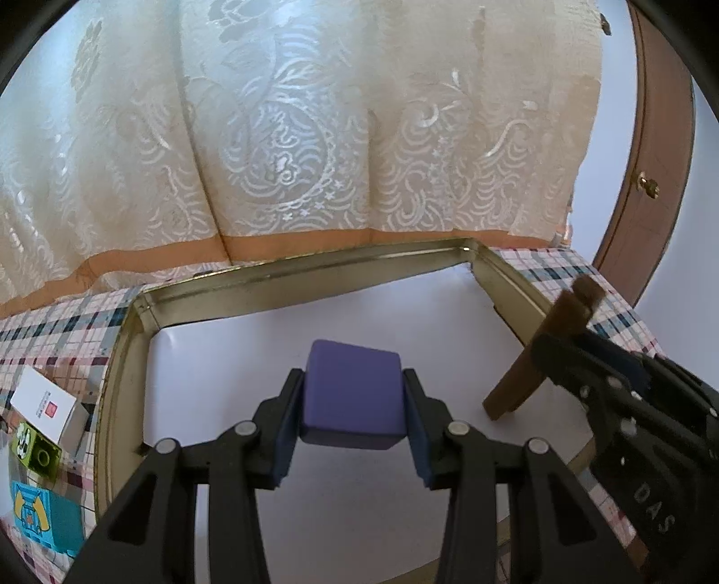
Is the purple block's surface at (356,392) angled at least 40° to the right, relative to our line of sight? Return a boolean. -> False
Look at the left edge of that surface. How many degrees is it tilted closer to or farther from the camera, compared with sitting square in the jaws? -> 13° closer
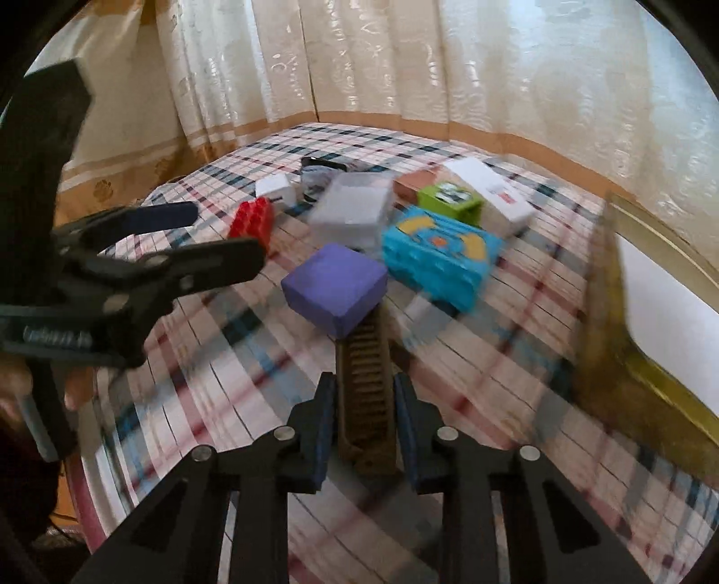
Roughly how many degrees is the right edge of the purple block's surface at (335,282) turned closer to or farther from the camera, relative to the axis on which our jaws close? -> 4° closer
